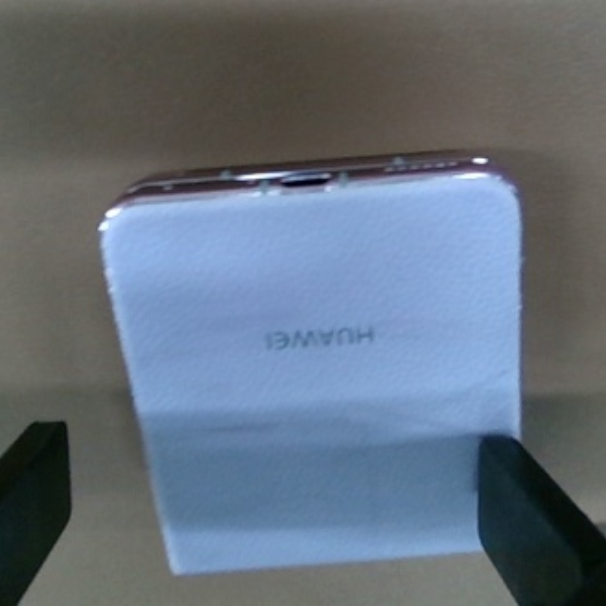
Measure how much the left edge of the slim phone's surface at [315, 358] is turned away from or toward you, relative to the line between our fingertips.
0 deg.

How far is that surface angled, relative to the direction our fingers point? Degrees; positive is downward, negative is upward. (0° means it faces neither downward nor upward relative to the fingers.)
14

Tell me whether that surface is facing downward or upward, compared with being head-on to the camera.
Down.

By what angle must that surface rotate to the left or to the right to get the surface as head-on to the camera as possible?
Turn it 1 deg right.

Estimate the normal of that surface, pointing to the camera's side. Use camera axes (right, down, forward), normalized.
(-0.03, 0.50, -0.87)

